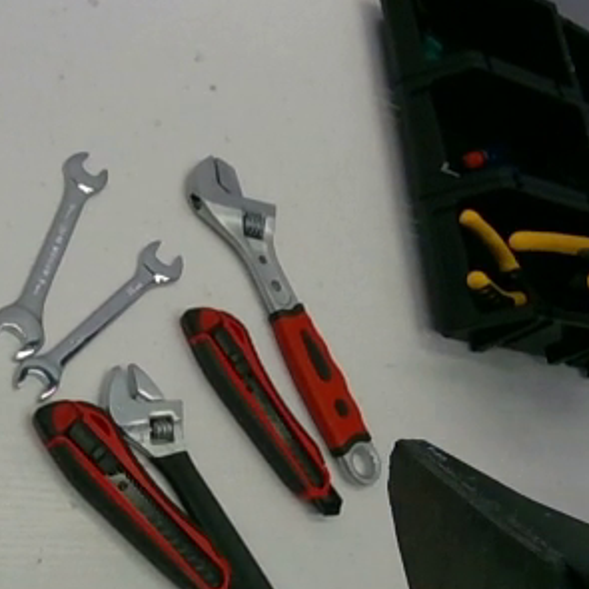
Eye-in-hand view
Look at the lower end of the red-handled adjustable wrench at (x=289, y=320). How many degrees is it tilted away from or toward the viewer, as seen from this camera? Toward by 9°
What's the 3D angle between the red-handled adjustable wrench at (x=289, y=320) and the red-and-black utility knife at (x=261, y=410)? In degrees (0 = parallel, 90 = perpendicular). 11°
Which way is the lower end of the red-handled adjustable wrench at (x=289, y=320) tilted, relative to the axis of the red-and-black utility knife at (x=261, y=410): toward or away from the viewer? Toward
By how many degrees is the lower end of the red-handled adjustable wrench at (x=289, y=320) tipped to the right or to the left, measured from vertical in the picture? Right by 26°
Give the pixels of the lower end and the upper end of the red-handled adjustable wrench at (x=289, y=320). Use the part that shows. (x=370, y=483) and (x=208, y=157)
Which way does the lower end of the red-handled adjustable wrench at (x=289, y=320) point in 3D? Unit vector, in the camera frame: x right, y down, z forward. [0.44, 0.88, -0.17]
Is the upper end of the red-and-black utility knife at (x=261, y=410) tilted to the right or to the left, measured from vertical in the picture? Left
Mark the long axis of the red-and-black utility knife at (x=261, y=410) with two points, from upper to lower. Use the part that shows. (x=193, y=307) and (x=331, y=517)
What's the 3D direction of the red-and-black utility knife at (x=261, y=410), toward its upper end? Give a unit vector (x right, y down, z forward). [-0.55, -0.84, 0.01]
